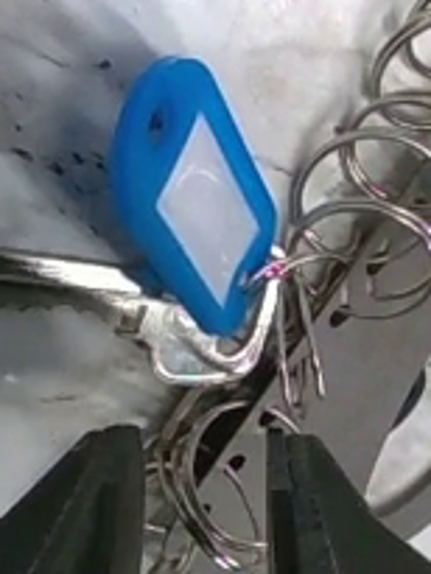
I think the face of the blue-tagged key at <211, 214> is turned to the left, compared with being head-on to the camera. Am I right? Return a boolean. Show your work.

Normal (right, down, forward): [0.80, 0.29, -0.52]
Result: false

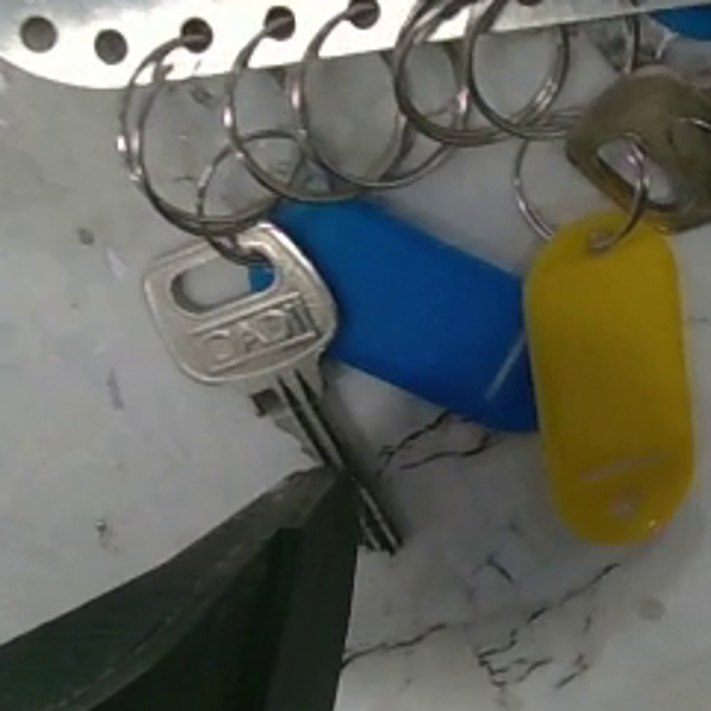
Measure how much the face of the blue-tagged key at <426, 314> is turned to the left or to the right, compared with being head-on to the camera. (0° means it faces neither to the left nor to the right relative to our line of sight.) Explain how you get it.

Normal (right, down, forward): [-0.13, 0.33, -0.93]
Result: left by 4°

